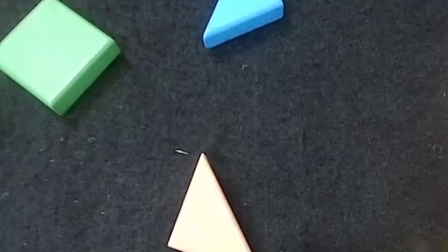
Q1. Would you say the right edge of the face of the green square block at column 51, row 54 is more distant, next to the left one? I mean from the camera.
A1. No.

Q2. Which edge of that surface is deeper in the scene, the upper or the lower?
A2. Upper.

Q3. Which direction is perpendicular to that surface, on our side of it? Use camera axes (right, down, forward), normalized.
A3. [-0.15, -0.39, -0.91]

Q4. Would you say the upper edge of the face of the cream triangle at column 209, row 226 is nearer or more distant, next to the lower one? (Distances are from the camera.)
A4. More distant.

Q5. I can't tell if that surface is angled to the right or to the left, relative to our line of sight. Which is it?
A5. Left.

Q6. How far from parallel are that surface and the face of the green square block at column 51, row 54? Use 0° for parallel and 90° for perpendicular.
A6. 1 degree.

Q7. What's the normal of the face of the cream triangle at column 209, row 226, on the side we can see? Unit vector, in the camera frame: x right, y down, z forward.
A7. [-0.15, -0.38, -0.91]

